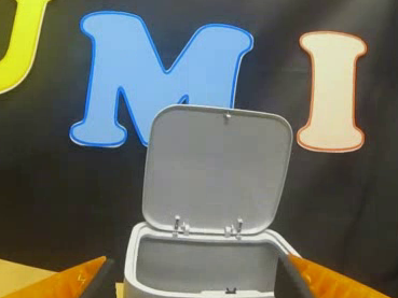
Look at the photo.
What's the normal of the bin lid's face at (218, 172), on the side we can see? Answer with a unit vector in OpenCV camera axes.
[0.14, 0.31, -0.94]
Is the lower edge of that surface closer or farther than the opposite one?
farther
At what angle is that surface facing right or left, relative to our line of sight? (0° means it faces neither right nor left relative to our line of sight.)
right by 12°
